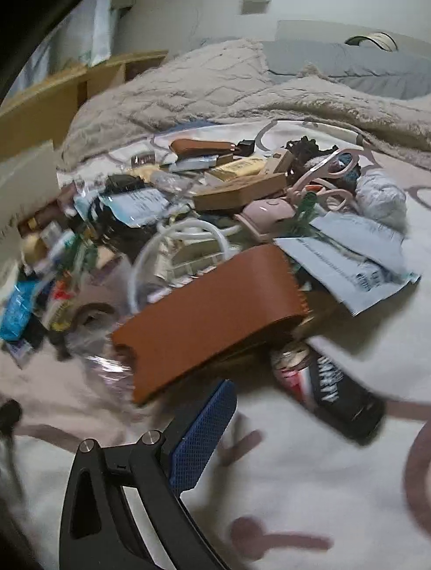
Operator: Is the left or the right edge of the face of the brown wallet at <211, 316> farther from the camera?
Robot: The left edge
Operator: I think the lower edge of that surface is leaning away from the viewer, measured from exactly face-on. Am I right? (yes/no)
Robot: No
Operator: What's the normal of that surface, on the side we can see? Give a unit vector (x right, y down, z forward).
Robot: x=-0.32, y=-0.47, z=-0.82
